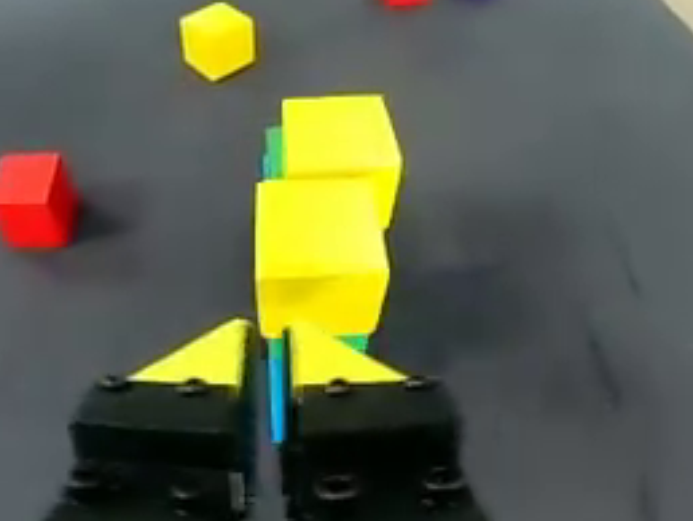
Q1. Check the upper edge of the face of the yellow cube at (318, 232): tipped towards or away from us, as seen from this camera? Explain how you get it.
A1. Normal (right, down, forward): [0.06, -0.58, -0.81]
Result: away from us

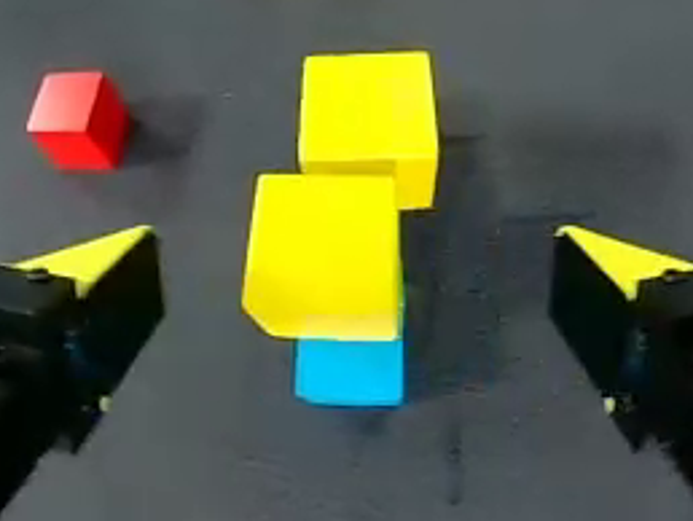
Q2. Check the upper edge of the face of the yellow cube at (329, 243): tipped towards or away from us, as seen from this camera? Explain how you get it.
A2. Normal (right, down, forward): [-0.07, -0.29, -0.96]
Result: away from us

